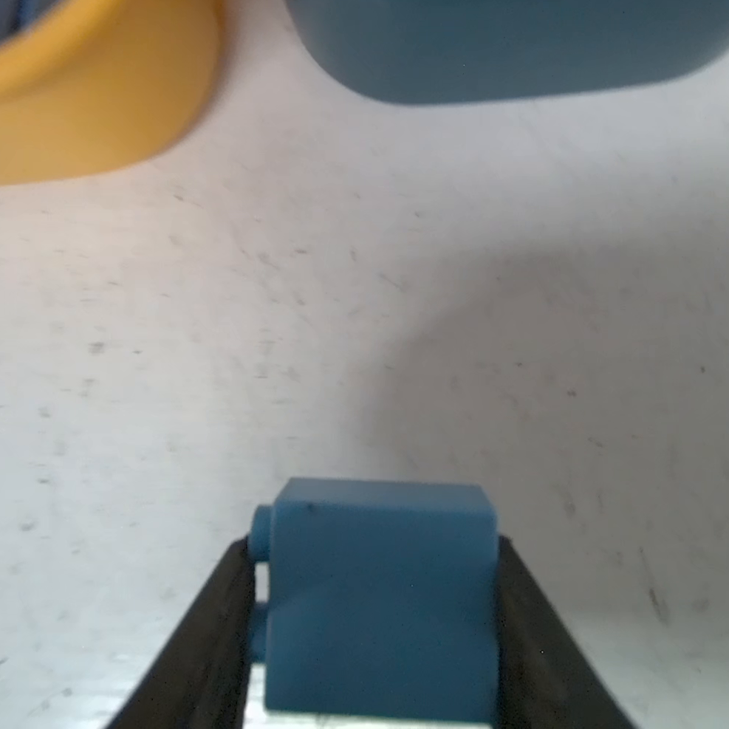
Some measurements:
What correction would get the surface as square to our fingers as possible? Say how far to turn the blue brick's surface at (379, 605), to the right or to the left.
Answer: Turn it 4° right.
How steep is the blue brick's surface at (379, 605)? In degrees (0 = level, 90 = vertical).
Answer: 2°.
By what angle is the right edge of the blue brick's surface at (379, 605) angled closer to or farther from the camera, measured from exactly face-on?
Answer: 2° closer.
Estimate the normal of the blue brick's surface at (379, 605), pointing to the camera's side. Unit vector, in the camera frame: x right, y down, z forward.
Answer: x=-0.05, y=-0.01, z=-1.00
